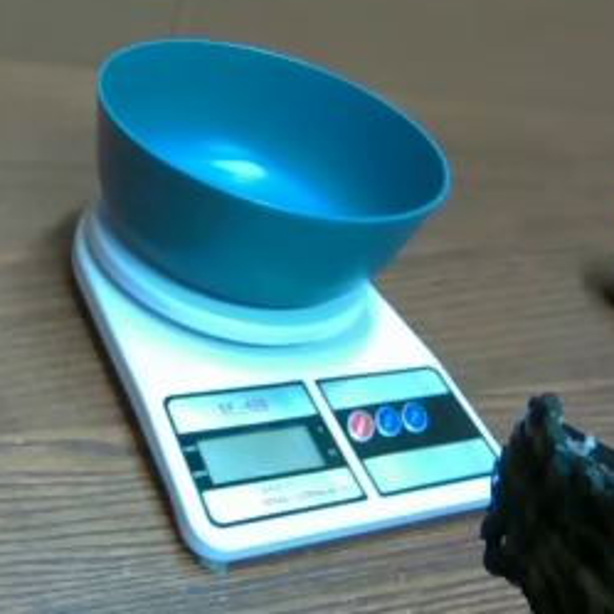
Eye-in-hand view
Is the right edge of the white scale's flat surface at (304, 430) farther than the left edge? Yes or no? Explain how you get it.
Normal (right, down, forward): x=0.38, y=-0.68, z=-0.63
Result: Yes.
